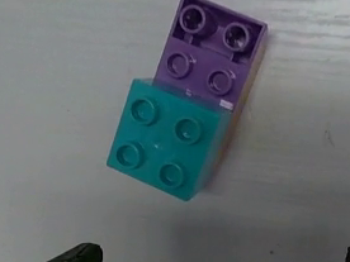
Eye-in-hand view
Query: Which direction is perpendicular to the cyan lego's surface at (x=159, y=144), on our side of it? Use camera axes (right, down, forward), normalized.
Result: x=-0.29, y=0.14, z=-0.95
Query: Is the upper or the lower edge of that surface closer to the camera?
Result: Upper.
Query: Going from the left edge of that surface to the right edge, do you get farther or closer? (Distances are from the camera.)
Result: Closer.
